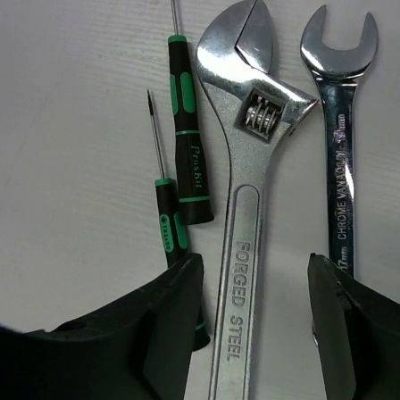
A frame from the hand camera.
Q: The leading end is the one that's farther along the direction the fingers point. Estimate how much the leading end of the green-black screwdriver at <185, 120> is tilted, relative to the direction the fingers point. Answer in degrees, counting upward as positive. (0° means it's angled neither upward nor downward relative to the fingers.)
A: 45
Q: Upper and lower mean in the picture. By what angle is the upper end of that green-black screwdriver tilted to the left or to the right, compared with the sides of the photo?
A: Left by 6 degrees.
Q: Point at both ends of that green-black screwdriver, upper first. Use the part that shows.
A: <172, 0> and <197, 223>
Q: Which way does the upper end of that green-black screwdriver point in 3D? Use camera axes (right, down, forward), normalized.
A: (-0.11, -0.99, -0.01)
